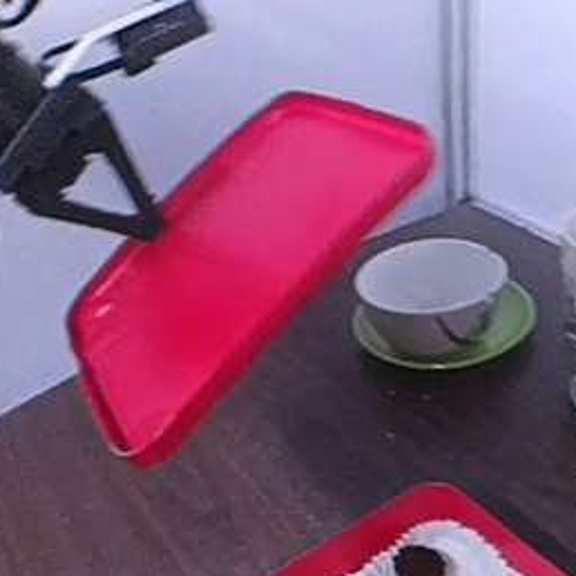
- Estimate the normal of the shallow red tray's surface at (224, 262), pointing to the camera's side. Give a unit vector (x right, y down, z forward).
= x=-0.61, y=-0.60, z=-0.52
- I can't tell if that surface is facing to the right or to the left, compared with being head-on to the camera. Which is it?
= Left.
